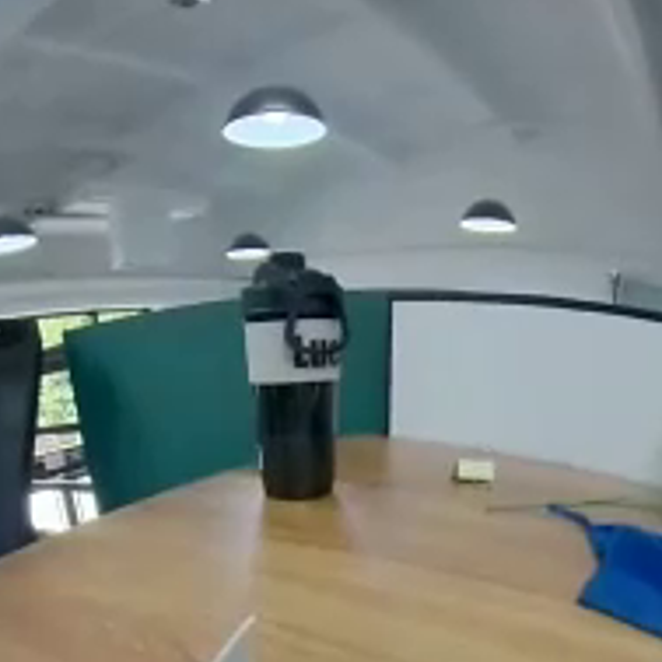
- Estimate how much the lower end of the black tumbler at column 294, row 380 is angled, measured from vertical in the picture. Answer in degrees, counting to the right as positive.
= 4
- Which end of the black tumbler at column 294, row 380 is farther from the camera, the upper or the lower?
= the lower end
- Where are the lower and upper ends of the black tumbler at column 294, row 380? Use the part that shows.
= column 302, row 499 and column 287, row 253
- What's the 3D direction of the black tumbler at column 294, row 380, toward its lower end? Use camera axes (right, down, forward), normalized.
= x=0.03, y=0.99, z=0.11
